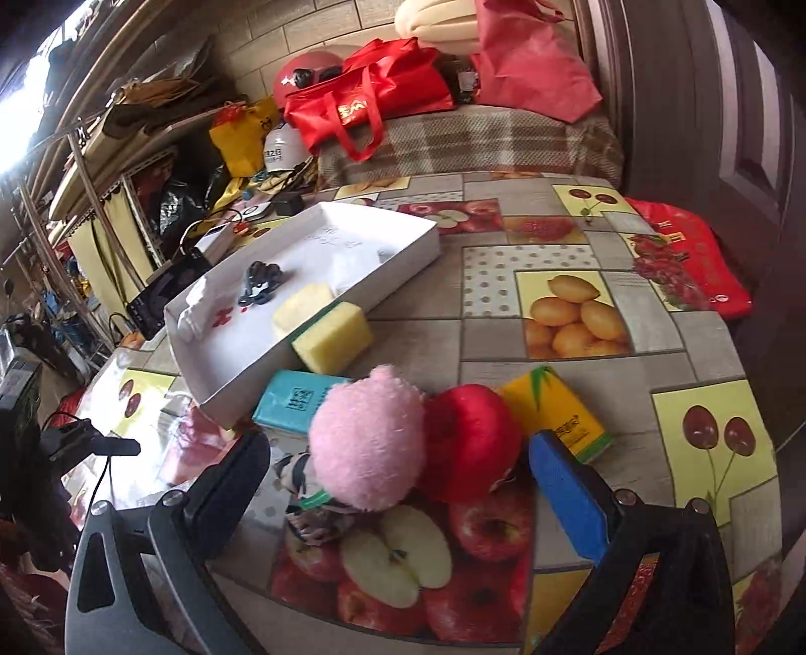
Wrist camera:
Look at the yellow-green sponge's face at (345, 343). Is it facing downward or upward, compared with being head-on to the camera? Down
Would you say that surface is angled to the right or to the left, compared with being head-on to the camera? Right
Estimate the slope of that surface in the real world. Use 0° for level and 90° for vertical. 81°
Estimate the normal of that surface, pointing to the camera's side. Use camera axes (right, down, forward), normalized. x=0.69, y=0.27, z=-0.67
